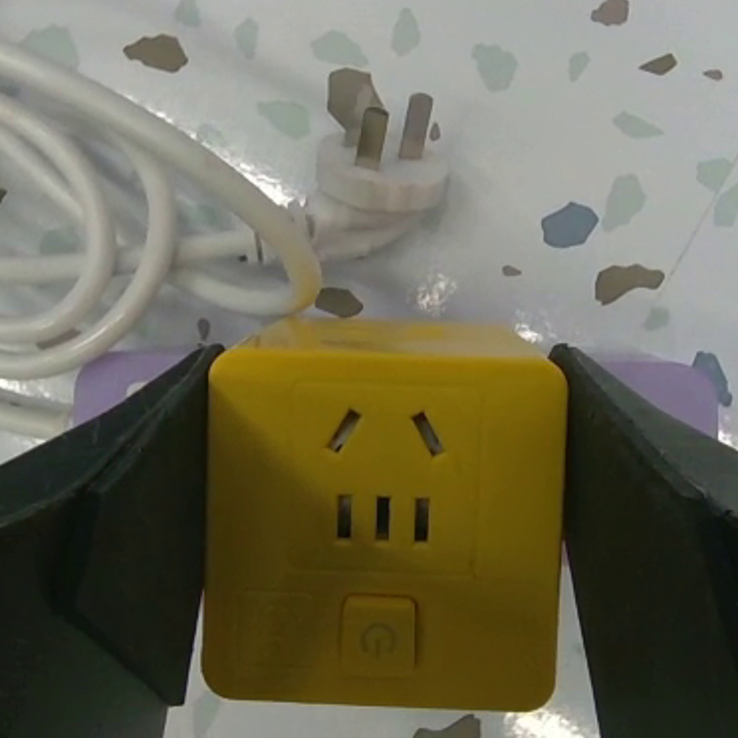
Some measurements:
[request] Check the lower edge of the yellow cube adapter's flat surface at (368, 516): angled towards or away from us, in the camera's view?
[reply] Away
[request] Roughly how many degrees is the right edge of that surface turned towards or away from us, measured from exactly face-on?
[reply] Towards by 3 deg
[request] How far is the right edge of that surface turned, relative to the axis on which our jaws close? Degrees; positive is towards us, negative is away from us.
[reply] 1
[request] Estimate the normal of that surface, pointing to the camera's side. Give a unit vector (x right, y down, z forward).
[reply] [-0.05, 0.11, -0.99]
